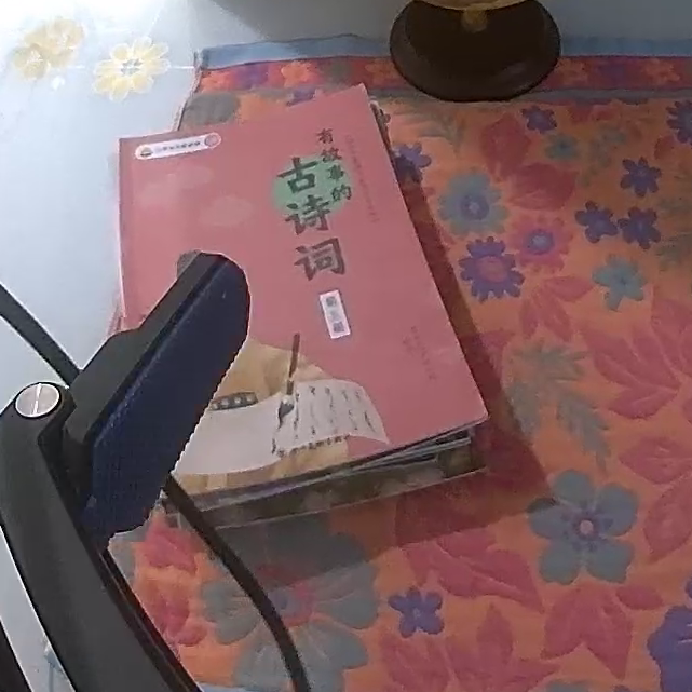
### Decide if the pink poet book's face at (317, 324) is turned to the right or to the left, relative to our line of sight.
to the left

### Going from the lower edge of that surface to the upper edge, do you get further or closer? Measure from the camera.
further

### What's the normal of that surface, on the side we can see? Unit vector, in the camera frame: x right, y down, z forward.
x=-0.17, y=-0.37, z=-0.91

